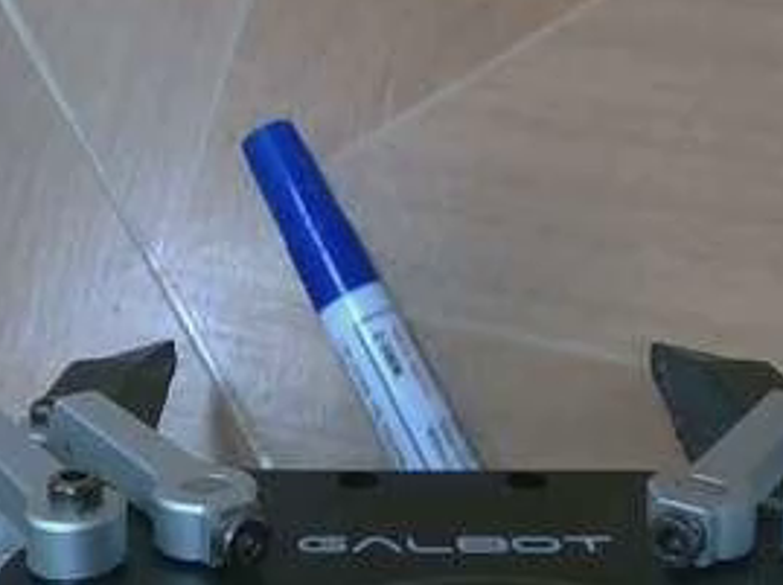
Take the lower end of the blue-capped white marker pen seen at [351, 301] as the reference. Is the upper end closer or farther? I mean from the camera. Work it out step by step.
Ends: upper [262, 125]; lower [445, 485]
Axis, lower to upper (right, down, forward): x=-0.45, y=-0.86, z=0.26
Result: farther
